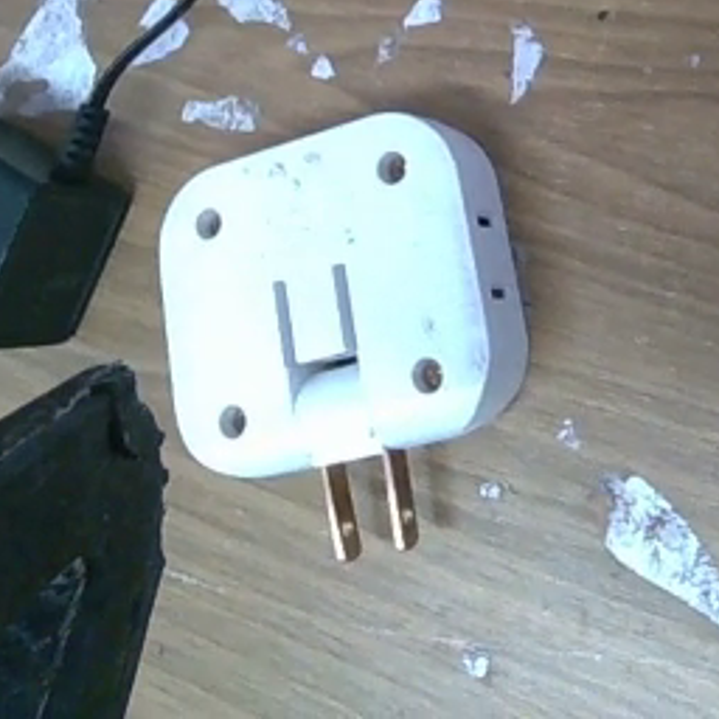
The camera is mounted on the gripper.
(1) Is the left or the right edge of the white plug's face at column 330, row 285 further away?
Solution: The left edge
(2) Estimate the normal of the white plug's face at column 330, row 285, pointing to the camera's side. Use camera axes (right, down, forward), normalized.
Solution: [-0.53, 0.05, -0.85]
